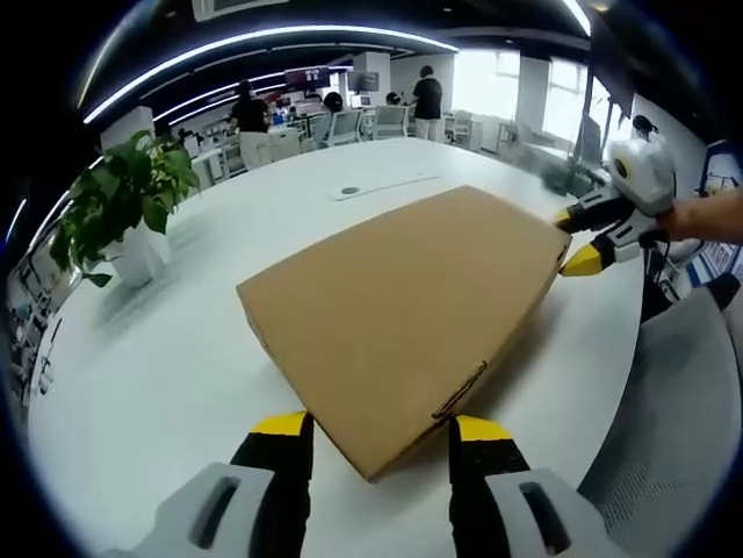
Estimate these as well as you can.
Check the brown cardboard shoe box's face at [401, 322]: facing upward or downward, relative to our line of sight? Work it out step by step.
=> Normal (right, down, forward): [-0.03, -0.74, -0.68]
Result: Up.
